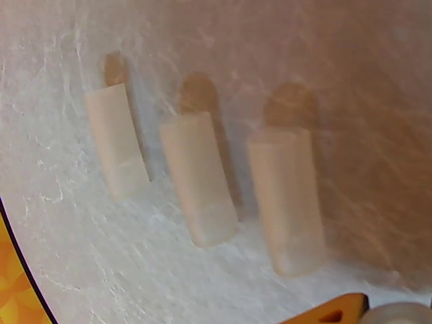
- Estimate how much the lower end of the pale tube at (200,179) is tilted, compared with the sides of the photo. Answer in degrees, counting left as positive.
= -15
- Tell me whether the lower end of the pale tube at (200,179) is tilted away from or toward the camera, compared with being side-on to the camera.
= Away.
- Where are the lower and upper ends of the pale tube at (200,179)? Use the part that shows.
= (220,243) and (184,114)
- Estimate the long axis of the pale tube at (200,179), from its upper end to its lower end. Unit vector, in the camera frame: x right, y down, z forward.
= [0.23, 0.93, 0.30]
